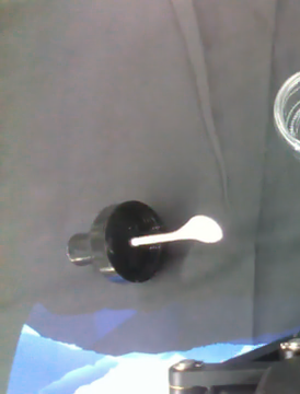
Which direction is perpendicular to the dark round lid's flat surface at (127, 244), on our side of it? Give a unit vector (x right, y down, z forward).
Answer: x=0.74, y=-0.16, z=-0.65
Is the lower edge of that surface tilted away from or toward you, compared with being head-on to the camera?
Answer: Toward me.
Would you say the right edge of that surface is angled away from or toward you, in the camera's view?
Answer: Away from me.
